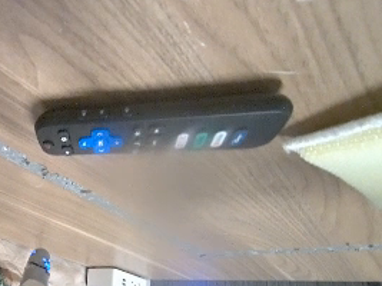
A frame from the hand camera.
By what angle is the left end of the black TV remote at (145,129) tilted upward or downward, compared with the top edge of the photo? Downward by 4°.
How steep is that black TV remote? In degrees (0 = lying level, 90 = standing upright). 1°.
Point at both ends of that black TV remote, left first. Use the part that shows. (36,136) and (289,119)
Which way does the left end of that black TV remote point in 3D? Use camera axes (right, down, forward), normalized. x=-0.99, y=-0.02, z=-0.12
